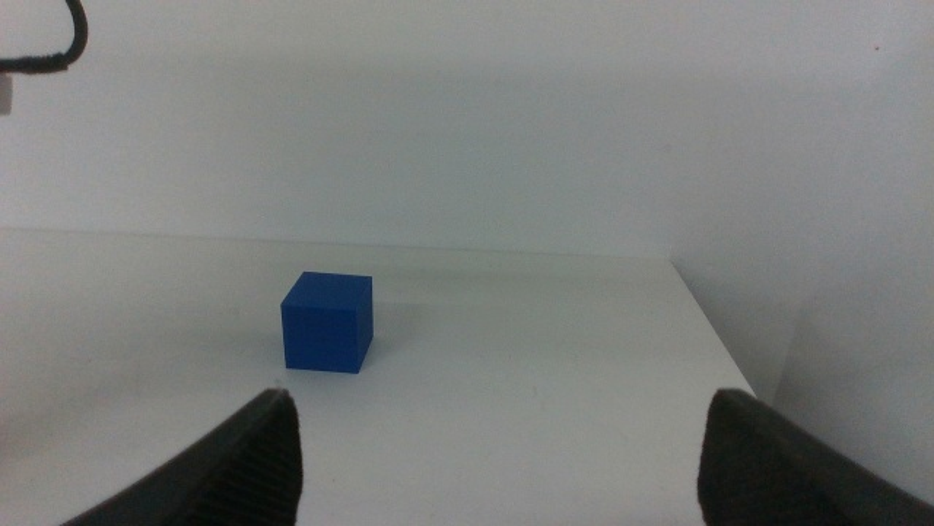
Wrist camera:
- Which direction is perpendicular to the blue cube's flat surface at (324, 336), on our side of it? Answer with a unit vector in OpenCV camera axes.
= (-0.03, 0.43, -0.90)
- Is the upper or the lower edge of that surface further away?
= lower
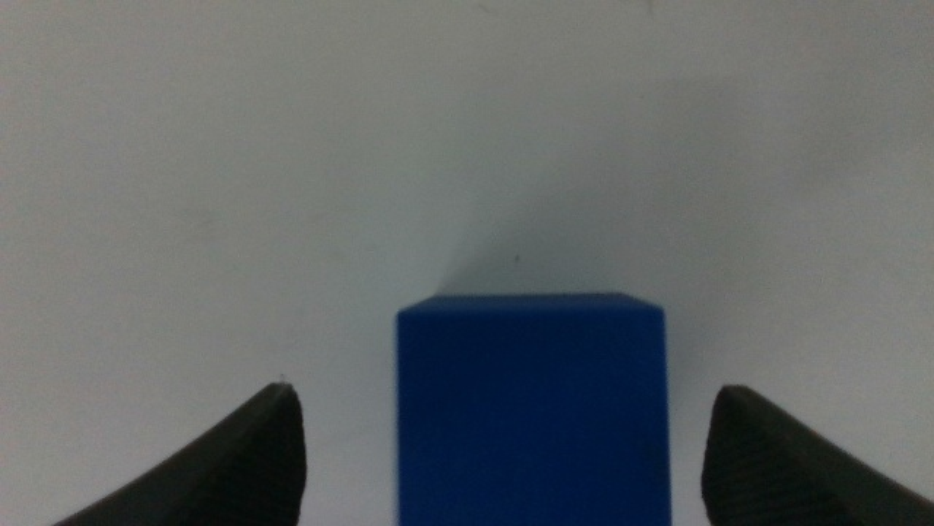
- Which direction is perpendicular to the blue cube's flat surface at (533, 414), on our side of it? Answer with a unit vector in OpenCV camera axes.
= (-0.05, -0.04, -1.00)
